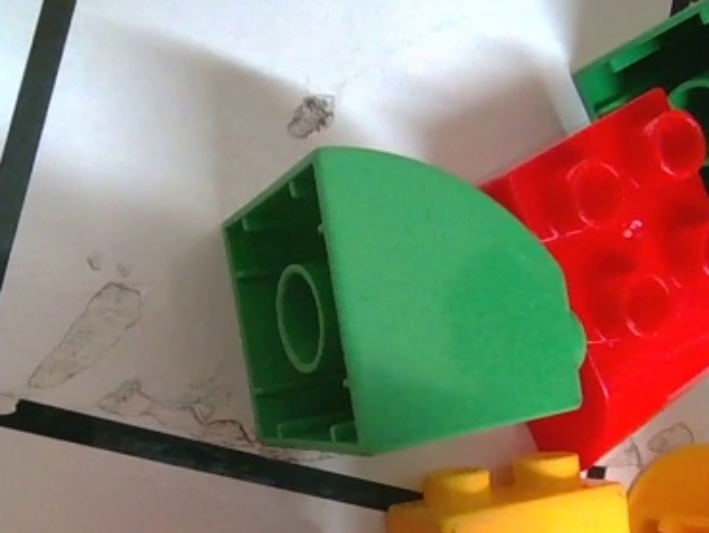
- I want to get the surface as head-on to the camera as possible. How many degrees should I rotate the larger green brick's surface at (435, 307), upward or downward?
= Turn it 6 deg downward.
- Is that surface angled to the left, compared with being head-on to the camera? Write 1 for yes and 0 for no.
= 0
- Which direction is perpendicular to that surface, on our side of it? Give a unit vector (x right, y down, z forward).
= x=0.44, y=-0.14, z=-0.88
